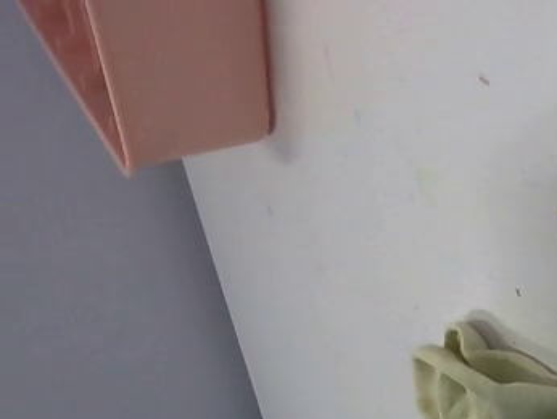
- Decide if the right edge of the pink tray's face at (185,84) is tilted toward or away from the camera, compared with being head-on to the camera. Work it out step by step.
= Normal (right, down, forward): [0.48, 0.48, -0.74]
Result: Away.
